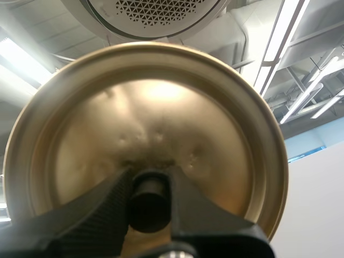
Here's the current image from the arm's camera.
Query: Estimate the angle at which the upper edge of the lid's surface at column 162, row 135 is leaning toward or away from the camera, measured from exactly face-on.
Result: toward the camera by 9°
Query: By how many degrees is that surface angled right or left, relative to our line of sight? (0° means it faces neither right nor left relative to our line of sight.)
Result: left by 2°
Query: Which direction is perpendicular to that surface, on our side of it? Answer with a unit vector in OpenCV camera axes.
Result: (0.00, 0.13, -0.99)
